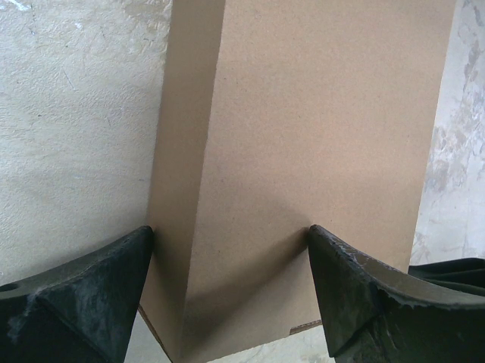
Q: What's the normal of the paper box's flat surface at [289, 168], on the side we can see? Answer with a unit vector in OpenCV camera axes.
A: x=0.54, y=0.14, z=-0.83
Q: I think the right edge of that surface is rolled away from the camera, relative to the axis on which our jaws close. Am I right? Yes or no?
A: yes
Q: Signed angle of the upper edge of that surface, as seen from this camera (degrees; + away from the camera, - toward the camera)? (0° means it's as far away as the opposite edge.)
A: -8
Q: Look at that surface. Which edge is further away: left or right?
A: right
